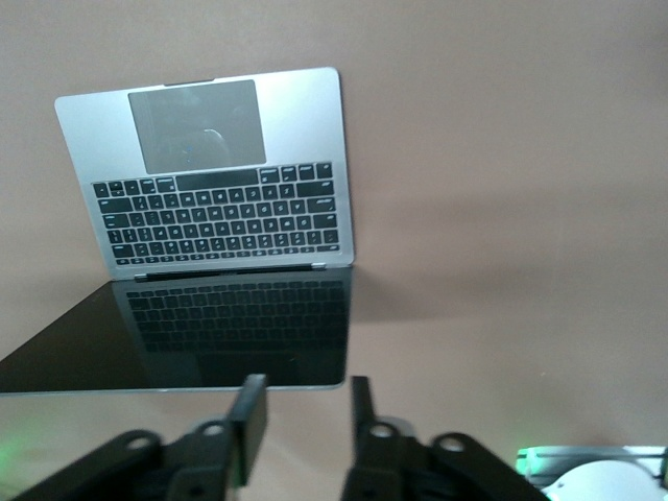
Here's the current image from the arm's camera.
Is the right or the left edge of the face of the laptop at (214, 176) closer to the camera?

right

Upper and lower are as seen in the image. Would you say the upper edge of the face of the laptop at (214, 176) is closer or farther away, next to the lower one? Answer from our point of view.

closer

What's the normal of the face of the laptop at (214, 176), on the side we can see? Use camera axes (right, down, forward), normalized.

(-0.07, 0.35, -0.93)

